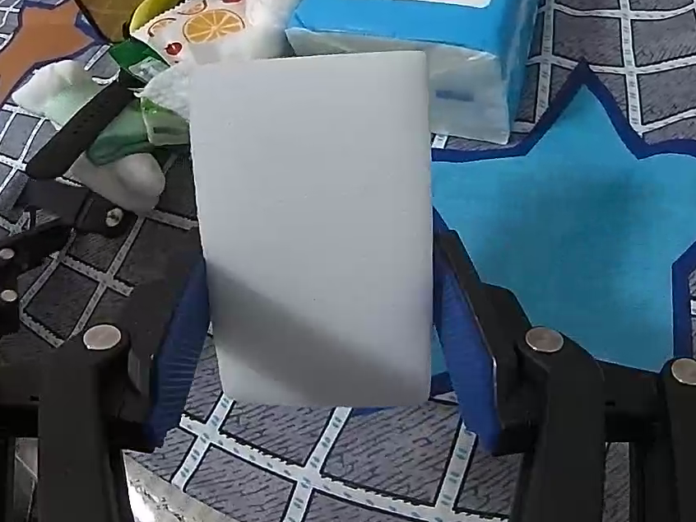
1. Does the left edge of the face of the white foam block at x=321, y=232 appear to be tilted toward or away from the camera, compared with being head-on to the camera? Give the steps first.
Normal (right, down, forward): [-0.11, 0.23, -0.97]
Result: away
